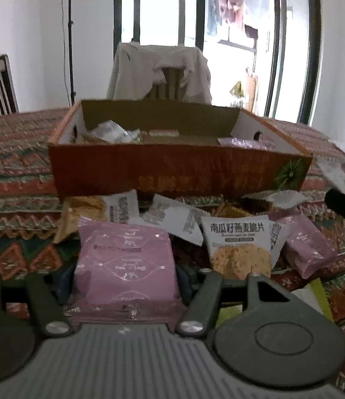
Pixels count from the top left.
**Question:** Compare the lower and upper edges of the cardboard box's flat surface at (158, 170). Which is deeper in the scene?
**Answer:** lower

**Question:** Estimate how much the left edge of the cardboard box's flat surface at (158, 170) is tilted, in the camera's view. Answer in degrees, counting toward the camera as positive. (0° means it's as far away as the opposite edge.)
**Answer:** 11

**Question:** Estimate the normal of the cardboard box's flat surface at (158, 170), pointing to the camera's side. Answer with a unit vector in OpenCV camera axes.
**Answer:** x=0.20, y=0.62, z=-0.76

